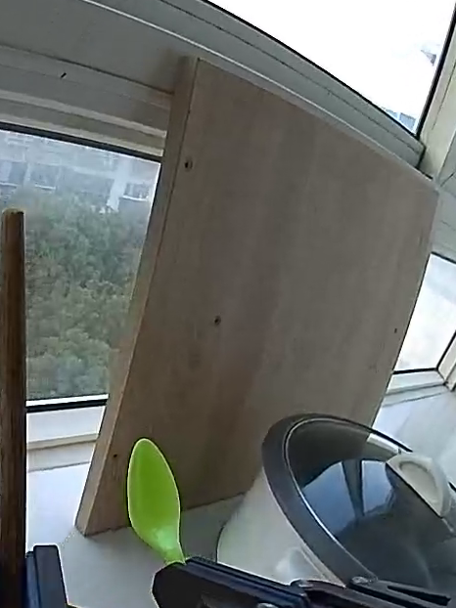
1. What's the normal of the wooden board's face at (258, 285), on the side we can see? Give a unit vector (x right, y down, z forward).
(0.74, 0.32, -0.60)
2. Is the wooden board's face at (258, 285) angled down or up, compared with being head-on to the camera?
Down.
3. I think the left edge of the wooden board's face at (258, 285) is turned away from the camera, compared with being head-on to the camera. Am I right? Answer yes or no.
No.
